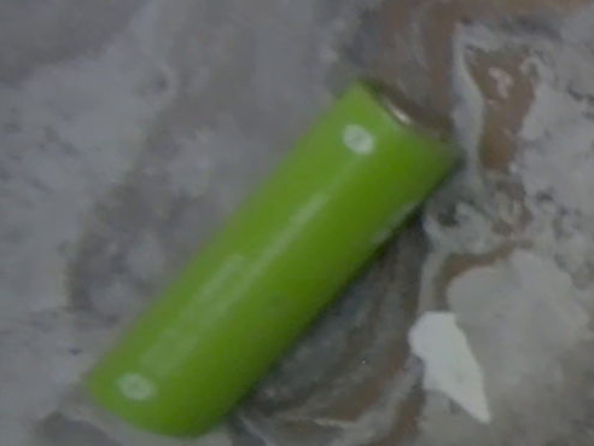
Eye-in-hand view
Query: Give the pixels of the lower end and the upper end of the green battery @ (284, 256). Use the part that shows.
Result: (147, 429) and (409, 101)
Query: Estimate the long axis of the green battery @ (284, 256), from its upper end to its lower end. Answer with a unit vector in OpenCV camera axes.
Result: x=-0.51, y=0.76, z=0.40
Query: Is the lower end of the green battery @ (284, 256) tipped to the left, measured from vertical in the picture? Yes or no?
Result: yes
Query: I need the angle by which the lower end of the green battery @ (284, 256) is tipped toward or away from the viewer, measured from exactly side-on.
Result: 26 degrees away
